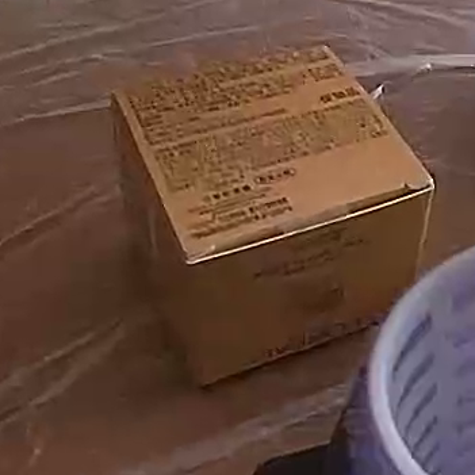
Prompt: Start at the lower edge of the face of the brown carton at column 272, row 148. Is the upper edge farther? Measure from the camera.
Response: yes

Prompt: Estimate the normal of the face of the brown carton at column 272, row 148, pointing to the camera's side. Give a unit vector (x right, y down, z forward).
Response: (-0.01, -0.67, -0.74)

